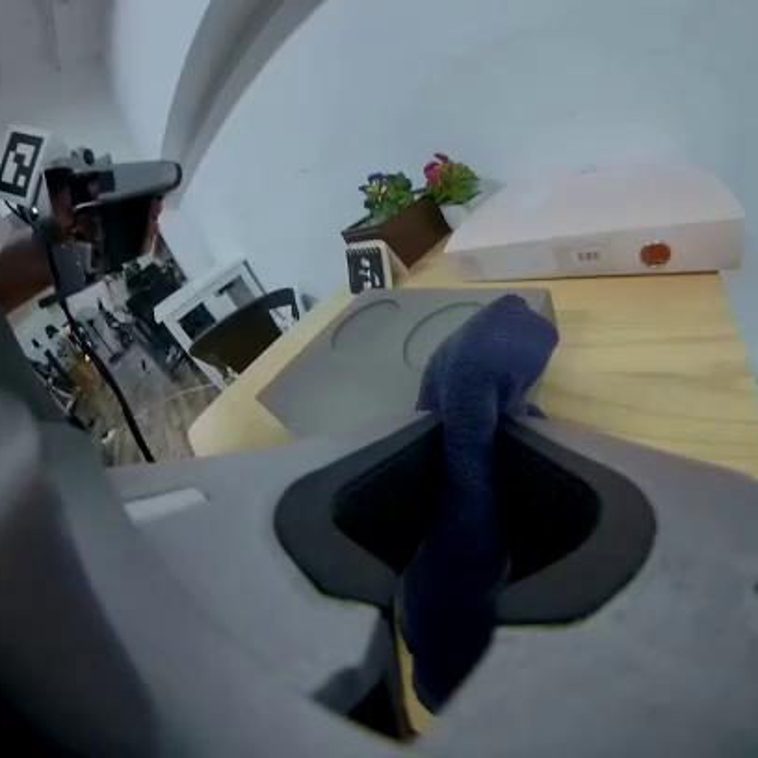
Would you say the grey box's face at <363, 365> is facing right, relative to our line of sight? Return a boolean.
false
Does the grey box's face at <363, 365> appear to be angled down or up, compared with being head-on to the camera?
up
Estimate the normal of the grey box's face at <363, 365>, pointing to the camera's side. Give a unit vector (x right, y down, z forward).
x=-0.50, y=-0.62, z=-0.61
